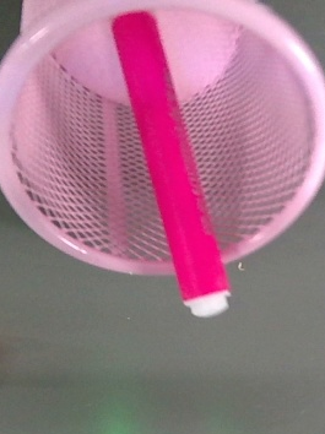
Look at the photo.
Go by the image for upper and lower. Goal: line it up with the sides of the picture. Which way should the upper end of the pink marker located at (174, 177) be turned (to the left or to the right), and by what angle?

turn it right by 16 deg

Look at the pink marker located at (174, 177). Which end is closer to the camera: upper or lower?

lower

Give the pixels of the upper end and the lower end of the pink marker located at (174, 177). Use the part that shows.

(129, 13) and (213, 315)

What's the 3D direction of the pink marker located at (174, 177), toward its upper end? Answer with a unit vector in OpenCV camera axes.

(-0.25, -0.95, 0.20)

